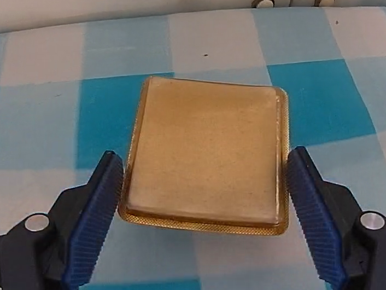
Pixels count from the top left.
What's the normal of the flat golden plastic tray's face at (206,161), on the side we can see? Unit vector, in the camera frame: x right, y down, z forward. (-0.01, -0.37, -0.93)
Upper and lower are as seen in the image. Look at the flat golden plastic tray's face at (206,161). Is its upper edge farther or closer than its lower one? Farther.
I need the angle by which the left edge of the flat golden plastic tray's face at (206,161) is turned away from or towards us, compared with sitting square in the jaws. 0°.
